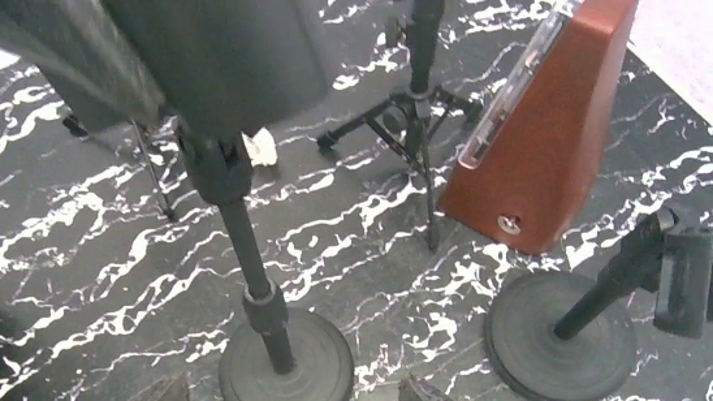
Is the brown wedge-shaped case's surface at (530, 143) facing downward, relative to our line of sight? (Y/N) Y
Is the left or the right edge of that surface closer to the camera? right
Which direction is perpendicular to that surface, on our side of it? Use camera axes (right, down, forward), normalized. (-0.54, 0.63, -0.55)
